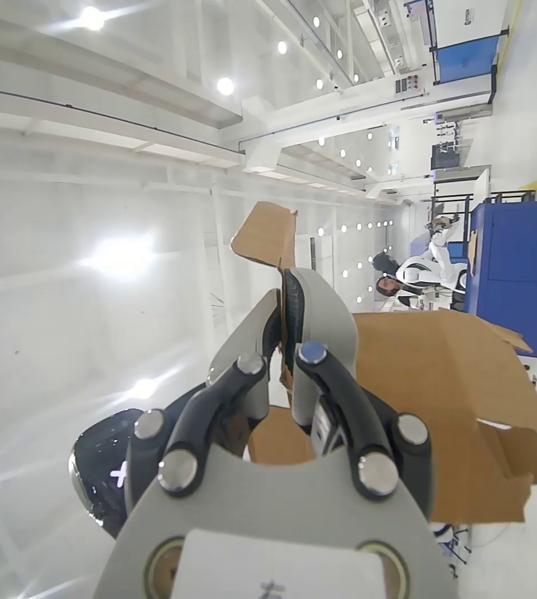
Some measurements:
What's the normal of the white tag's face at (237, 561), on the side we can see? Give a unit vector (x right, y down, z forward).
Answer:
(0.01, -0.78, -0.63)
